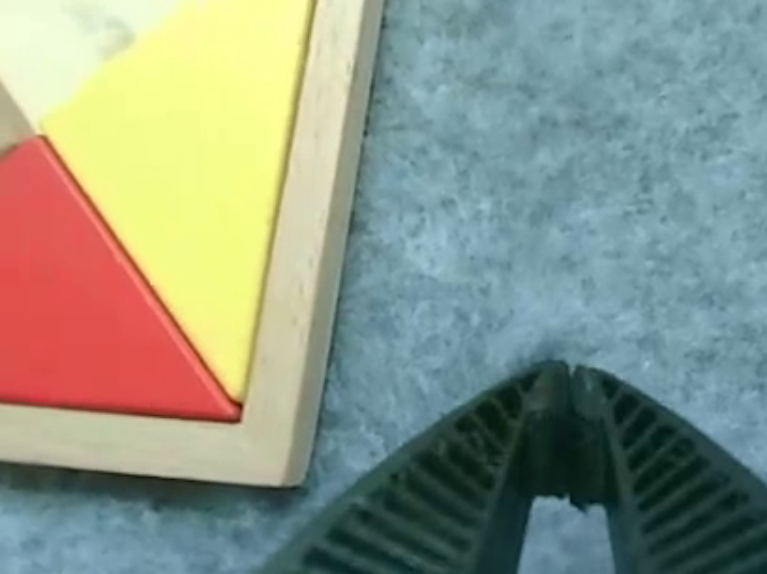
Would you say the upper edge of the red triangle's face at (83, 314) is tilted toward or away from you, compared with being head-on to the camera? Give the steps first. Normal (right, down, forward): [-0.36, -0.16, -0.92]
Result: away
